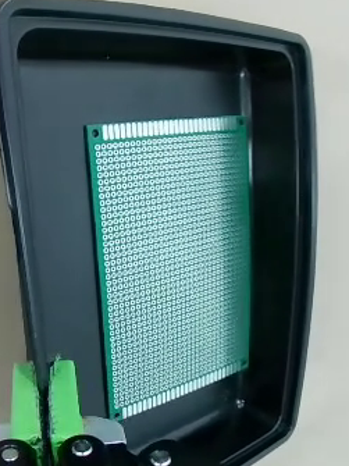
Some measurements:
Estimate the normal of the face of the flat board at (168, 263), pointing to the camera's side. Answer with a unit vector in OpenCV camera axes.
x=0.61, y=0.16, z=-0.78
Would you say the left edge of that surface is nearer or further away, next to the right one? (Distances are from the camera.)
nearer
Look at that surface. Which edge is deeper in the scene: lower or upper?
lower
